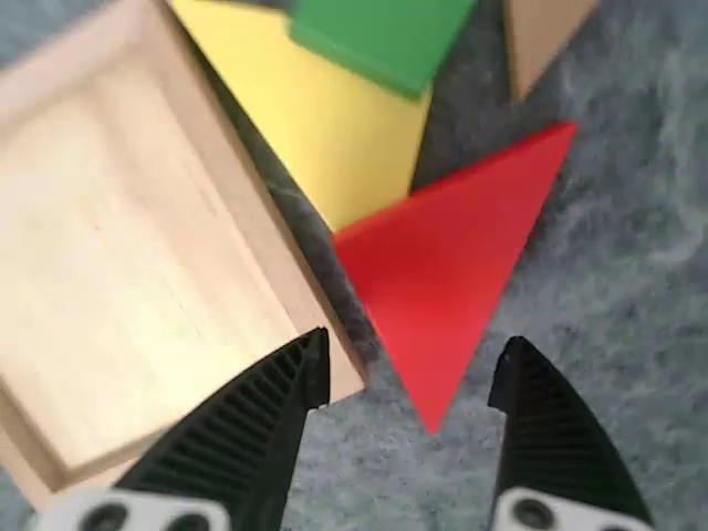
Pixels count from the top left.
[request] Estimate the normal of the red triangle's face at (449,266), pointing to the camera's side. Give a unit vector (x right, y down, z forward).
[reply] (0.01, 0.31, -0.95)
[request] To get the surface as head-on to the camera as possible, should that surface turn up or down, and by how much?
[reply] Turn it up by 18°
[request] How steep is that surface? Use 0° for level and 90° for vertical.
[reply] 6°
